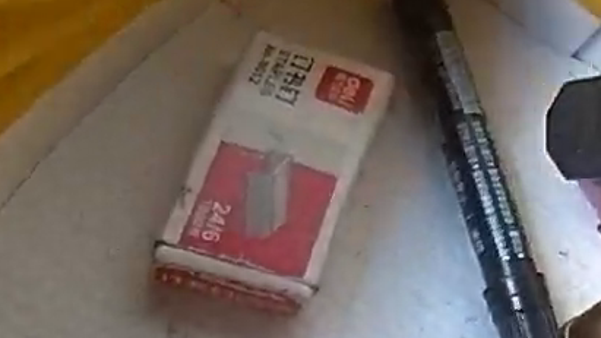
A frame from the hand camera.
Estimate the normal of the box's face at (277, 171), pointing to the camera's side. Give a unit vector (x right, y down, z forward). (0.26, -0.53, -0.81)
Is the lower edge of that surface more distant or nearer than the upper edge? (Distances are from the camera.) Nearer.
